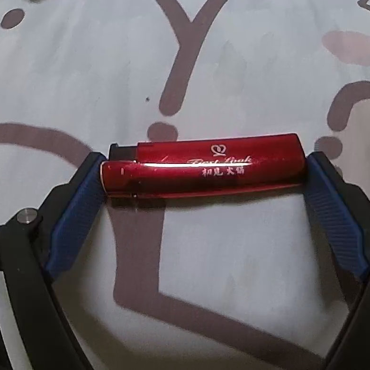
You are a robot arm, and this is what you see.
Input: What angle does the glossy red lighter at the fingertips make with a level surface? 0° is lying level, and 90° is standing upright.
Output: 2 deg
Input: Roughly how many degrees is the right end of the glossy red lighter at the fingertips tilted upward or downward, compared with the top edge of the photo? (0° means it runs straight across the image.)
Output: 4 deg up
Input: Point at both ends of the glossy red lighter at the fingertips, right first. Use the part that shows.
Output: (305, 158) and (101, 172)
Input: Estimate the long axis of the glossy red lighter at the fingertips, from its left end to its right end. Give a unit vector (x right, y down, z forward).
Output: x=1.00, y=-0.06, z=0.01
